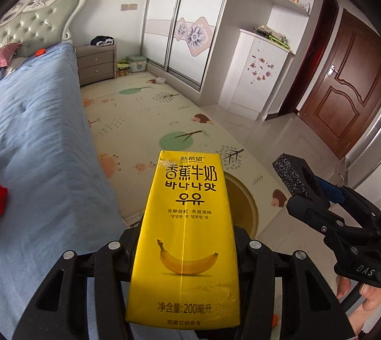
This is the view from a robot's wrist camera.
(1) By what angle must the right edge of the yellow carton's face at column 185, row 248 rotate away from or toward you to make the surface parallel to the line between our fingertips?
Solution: Turn it 1° toward me
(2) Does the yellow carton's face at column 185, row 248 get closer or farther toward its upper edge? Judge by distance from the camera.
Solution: Farther
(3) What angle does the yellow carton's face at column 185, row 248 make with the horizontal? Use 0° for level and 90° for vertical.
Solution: 16°
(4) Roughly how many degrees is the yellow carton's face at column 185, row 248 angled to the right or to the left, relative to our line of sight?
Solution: 2° right
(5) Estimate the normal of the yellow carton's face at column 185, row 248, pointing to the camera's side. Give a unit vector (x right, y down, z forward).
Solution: [0.05, -0.77, -0.63]
